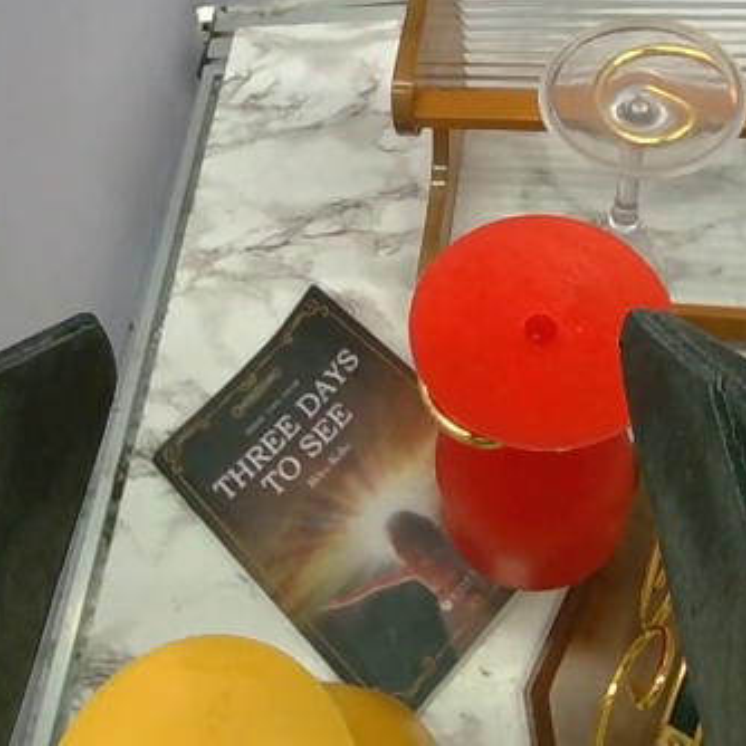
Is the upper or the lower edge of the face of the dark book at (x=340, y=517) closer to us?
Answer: the lower edge
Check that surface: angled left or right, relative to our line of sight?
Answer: left
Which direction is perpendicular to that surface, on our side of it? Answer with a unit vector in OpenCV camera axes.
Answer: [-0.21, -0.35, -0.91]
